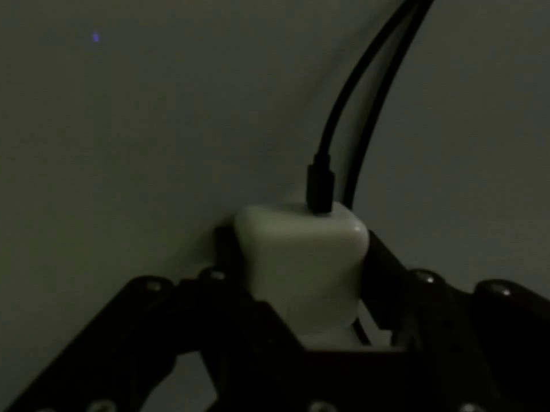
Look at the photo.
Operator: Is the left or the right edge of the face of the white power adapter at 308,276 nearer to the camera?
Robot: left
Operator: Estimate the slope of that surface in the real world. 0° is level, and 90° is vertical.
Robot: 4°
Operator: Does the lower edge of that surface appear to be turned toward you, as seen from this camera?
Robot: no
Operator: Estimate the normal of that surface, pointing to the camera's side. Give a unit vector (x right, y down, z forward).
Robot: [0.24, 0.29, -0.93]
